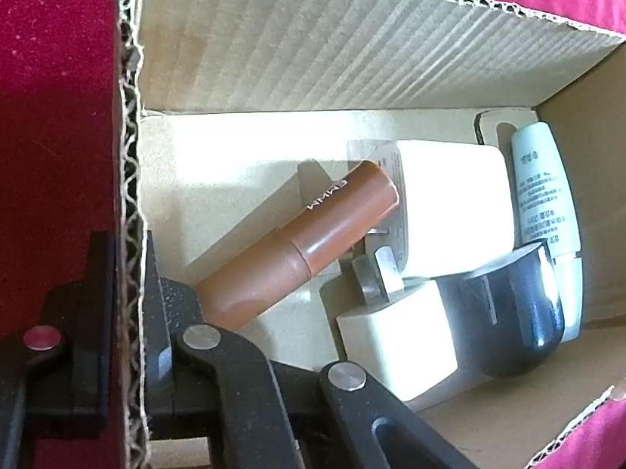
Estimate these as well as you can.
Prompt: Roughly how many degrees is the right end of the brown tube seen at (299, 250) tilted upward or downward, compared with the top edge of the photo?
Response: upward by 37 deg

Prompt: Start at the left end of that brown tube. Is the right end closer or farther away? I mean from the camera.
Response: farther away

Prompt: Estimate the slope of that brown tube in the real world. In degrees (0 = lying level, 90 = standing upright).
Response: 13 deg

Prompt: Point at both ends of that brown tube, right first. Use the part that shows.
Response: (388, 177) and (204, 316)

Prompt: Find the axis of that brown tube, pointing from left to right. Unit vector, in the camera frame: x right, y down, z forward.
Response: (0.78, -0.59, 0.20)

